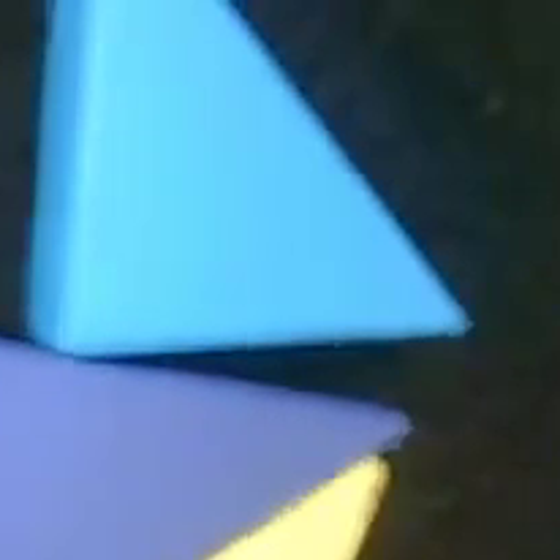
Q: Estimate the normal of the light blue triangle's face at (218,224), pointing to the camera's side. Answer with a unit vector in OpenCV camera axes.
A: x=0.47, y=0.02, z=-0.88
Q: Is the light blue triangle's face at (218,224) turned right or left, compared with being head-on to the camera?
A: right
